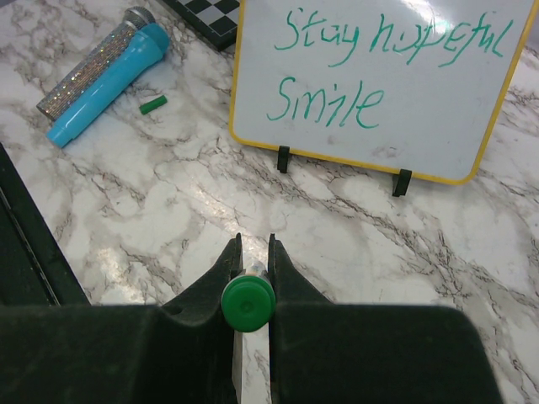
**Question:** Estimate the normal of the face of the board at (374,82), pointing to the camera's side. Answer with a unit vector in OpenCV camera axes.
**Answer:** x=-0.25, y=0.30, z=-0.92

